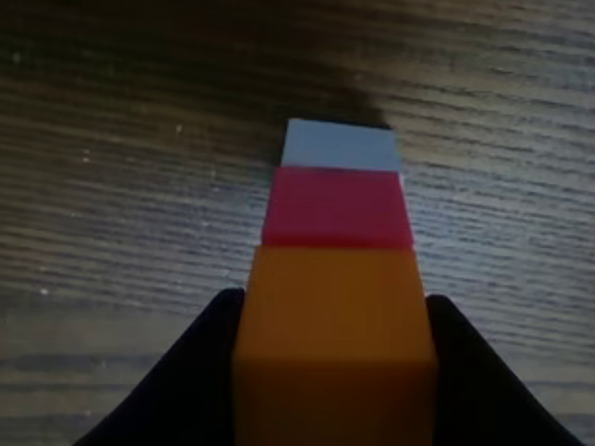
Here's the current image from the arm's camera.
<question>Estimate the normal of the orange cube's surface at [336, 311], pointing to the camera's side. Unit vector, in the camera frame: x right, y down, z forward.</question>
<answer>x=0.03, y=-0.84, z=-0.54</answer>
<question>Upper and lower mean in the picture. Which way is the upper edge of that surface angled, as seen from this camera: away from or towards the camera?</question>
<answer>Away.</answer>
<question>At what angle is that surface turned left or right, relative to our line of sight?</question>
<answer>6° right.</answer>
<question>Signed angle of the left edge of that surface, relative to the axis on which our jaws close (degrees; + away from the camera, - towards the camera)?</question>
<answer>-4</answer>
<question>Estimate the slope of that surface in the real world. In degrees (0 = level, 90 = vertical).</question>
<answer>85°.</answer>
